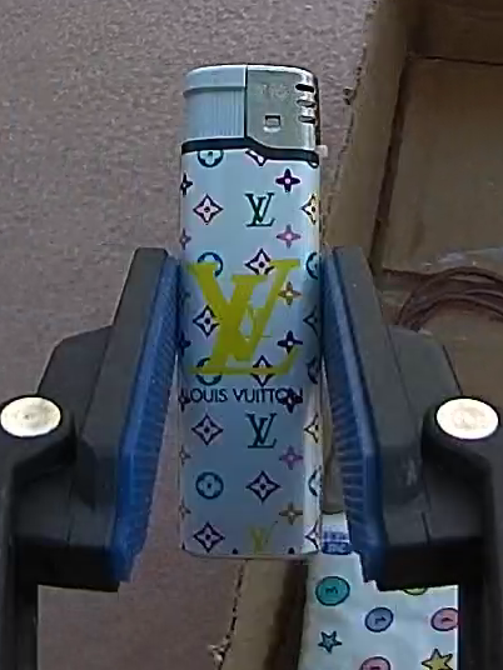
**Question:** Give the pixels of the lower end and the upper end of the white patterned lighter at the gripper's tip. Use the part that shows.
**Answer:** x=249, y=558 and x=253, y=65

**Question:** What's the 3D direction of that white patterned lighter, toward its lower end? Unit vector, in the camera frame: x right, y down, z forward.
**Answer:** (-0.01, 1.00, -0.02)

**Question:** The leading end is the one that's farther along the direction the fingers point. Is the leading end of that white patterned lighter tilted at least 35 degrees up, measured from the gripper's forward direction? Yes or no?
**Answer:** yes

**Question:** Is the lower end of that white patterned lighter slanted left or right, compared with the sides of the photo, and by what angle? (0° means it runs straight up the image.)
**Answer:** 0 degrees

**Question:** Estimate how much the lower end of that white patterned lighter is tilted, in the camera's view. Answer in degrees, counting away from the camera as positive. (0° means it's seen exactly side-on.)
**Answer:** -3

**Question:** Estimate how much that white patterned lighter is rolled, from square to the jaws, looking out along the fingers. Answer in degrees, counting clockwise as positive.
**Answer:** 1

